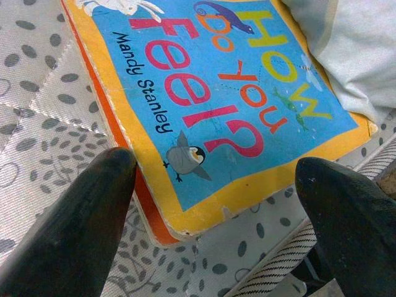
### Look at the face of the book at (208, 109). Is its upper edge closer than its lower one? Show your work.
Normal (right, down, forward): x=0.36, y=-0.39, z=-0.85
Result: no

